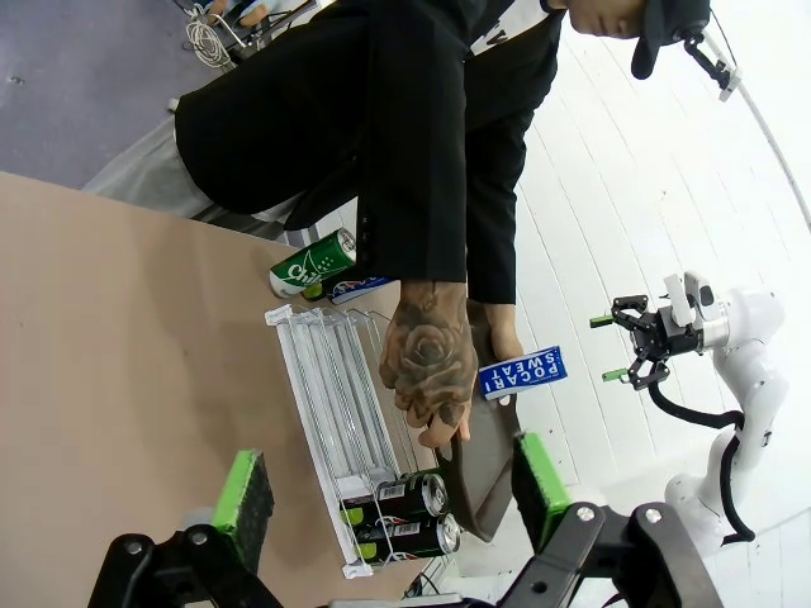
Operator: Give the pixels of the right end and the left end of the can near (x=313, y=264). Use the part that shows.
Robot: (x=355, y=241) and (x=271, y=287)
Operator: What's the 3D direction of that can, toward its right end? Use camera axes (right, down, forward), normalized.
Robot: (0.85, -0.38, -0.35)
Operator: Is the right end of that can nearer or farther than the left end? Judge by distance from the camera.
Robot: nearer
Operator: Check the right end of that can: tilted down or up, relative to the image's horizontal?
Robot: up
